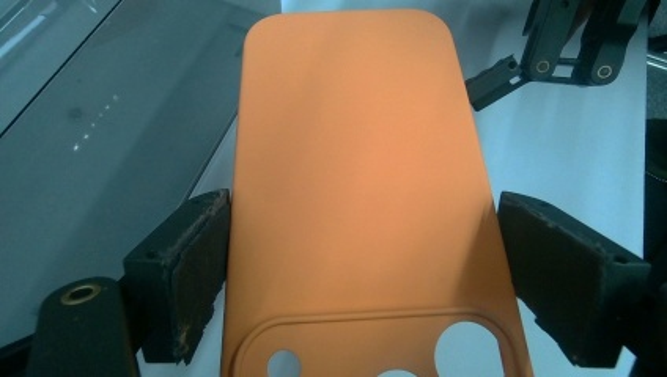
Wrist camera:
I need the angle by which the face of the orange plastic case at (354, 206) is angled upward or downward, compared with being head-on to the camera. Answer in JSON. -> {"direction": "up", "degrees": 21}
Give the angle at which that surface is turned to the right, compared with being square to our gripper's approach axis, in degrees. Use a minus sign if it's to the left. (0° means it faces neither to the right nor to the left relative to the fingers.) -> 0
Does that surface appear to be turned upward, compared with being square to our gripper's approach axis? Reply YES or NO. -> YES
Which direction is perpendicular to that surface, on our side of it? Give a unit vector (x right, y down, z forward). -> x=0.00, y=-0.40, z=-0.92
